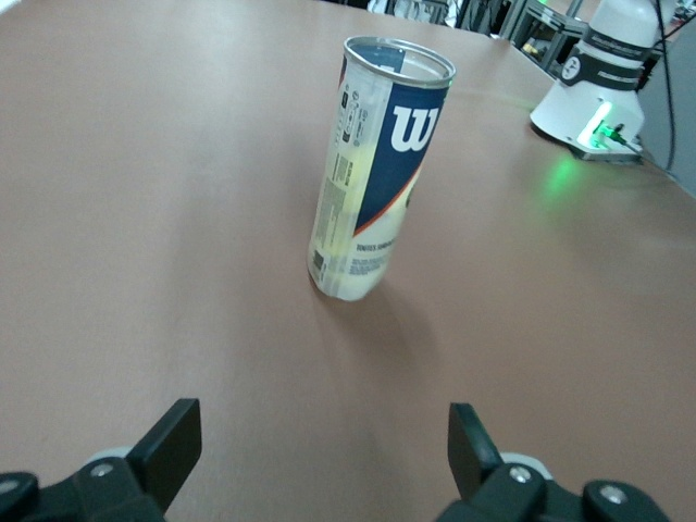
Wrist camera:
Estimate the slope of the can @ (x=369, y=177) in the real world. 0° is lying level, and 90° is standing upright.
85°.

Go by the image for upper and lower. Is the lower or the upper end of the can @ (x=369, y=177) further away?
Lower.

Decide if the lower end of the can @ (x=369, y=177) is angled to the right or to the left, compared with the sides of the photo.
Left.

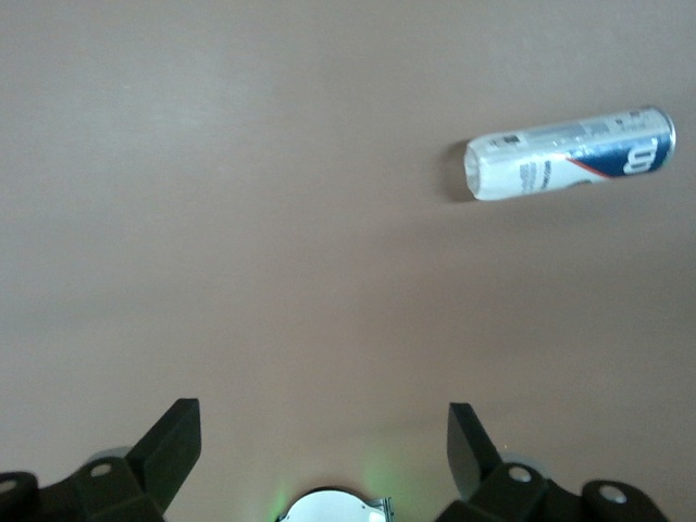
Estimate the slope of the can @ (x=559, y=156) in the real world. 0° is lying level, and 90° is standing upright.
0°.

